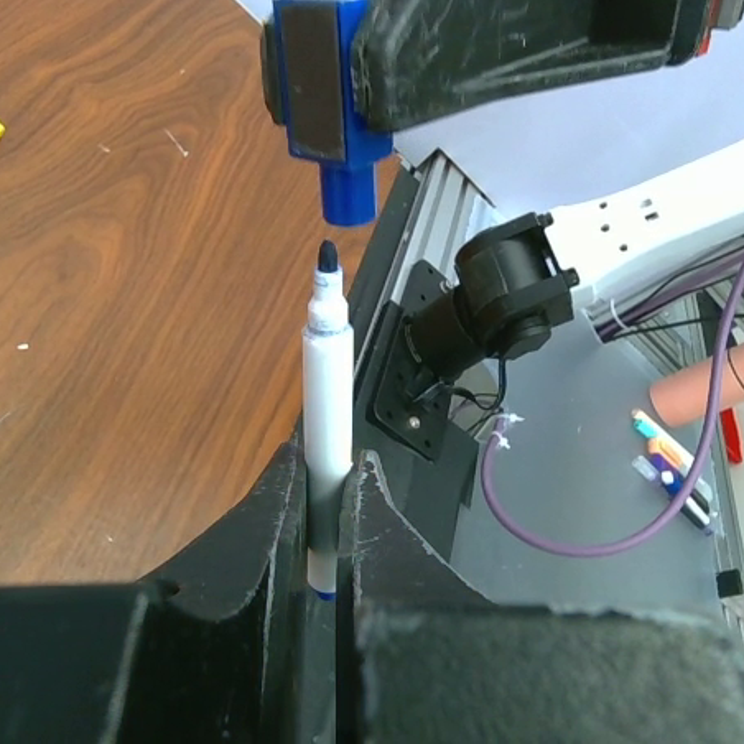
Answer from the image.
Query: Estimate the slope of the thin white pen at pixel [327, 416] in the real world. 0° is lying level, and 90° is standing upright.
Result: 44°
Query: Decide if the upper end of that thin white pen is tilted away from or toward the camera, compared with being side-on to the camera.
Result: toward the camera
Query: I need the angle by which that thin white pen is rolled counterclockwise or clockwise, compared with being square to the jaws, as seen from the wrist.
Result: clockwise by 2°
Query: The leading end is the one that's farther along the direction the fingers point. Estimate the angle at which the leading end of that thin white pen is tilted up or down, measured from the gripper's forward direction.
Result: up by 67°
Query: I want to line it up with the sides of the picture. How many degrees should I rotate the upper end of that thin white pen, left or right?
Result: turn it left by 2°
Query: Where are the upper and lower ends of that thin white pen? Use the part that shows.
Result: [332, 241] and [322, 599]
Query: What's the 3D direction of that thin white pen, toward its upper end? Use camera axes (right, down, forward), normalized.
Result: x=0.06, y=-0.89, z=-0.45
